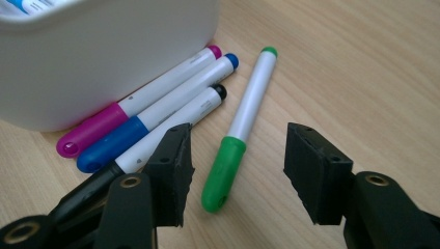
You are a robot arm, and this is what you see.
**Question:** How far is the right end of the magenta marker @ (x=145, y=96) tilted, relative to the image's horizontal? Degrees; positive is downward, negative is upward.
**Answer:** -33

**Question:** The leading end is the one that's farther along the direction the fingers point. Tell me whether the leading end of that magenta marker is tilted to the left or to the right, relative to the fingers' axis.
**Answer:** Right

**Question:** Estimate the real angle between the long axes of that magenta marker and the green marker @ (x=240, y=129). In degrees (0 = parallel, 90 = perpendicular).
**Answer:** 27°

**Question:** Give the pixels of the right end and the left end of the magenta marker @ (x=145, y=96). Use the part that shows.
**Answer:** (x=219, y=48) and (x=58, y=152)

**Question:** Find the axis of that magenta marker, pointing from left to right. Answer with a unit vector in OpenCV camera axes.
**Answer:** (0.75, -0.58, 0.30)

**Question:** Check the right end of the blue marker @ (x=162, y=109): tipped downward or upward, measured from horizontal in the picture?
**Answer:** Up

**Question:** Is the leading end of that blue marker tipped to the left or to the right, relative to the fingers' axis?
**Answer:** Right

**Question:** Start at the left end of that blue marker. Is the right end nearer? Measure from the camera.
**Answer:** No

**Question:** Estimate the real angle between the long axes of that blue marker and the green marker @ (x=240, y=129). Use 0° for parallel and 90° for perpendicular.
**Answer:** 26°

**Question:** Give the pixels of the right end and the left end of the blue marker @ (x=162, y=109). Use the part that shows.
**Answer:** (x=236, y=57) and (x=79, y=169)

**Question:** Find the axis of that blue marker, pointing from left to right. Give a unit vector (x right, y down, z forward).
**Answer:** (0.74, -0.60, 0.31)

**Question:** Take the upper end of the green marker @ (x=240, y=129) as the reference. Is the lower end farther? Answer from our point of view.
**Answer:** No

